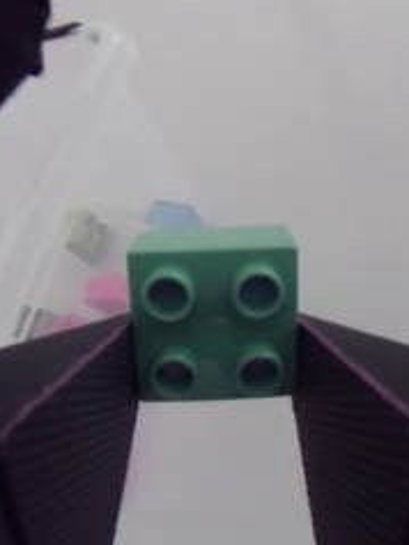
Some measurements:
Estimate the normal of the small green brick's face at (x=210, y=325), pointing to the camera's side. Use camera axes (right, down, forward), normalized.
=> (-0.03, 0.27, -0.96)
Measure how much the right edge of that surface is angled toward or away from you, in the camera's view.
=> Toward by 1 deg
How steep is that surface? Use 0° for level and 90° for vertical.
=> 46 deg
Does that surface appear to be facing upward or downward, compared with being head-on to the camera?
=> Down
